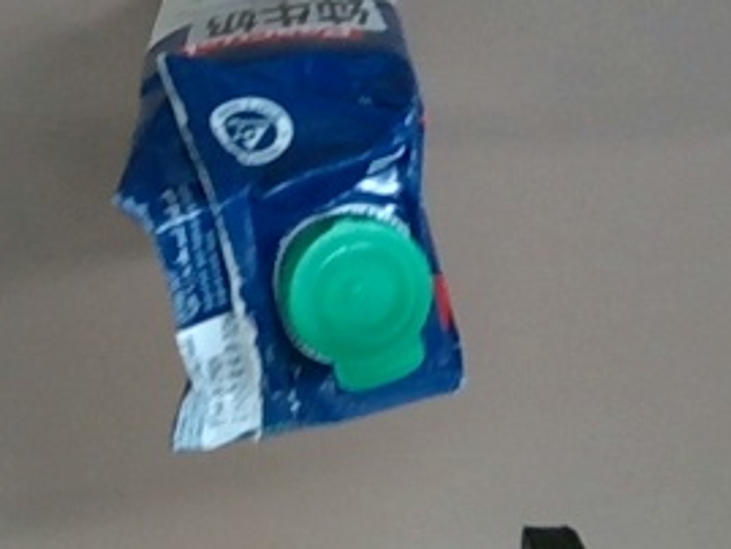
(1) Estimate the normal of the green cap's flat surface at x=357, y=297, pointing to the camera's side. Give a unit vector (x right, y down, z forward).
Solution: [0.21, 0.18, -0.96]
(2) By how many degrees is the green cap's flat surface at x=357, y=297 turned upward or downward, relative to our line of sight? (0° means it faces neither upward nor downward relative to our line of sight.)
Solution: 12 degrees downward
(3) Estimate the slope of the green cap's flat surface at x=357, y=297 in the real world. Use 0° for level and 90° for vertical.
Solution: 18 degrees
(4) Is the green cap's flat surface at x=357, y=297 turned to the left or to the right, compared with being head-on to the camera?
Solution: To the right
